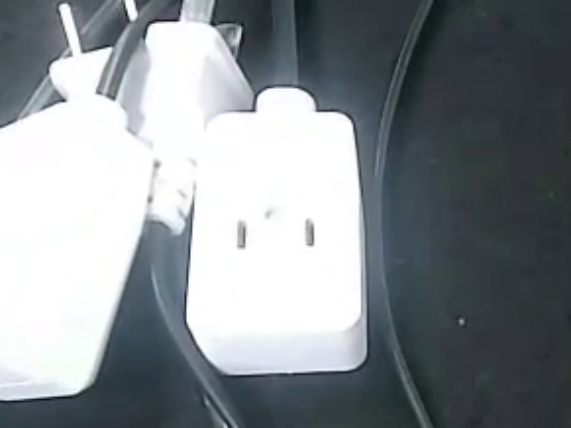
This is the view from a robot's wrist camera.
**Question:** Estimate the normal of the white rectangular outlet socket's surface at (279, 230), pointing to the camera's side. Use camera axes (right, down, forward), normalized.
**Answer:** x=-0.14, y=-0.55, z=-0.82

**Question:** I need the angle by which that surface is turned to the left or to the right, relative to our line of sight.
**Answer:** to the left by 10°

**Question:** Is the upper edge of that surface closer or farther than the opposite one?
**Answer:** farther

